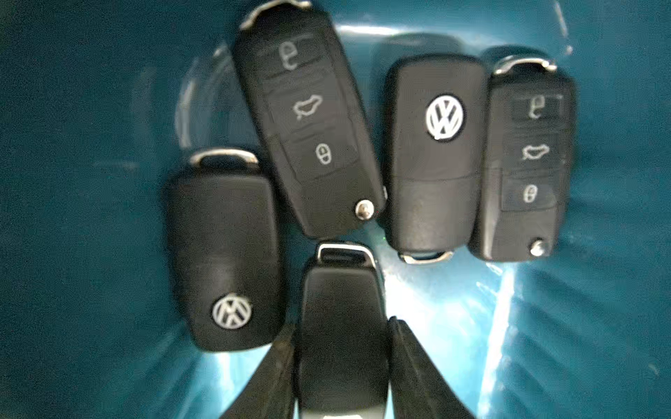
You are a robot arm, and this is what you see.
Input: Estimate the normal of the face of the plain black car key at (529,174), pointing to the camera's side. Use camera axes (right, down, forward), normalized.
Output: [0.01, 0.25, -0.97]
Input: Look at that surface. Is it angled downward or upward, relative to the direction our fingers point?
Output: up
